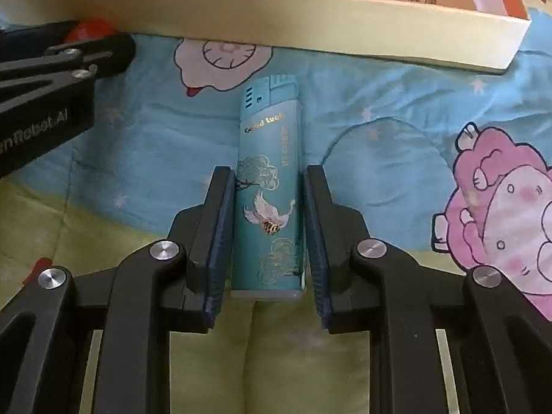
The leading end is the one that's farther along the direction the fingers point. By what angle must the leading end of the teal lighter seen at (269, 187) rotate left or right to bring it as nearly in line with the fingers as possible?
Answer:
turn it left by 1 degree
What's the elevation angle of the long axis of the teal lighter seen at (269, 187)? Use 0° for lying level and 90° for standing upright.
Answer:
1 degree
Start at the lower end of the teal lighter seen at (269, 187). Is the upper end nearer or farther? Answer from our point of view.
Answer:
farther
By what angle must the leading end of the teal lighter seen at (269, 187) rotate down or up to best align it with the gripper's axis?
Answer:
turn it down by 36 degrees
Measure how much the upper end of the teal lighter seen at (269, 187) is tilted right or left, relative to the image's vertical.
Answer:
right by 2 degrees
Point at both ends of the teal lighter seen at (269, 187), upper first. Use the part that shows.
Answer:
(272, 75) and (266, 299)
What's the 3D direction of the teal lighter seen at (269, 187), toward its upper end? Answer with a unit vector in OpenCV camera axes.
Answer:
(0.02, -0.94, 0.33)
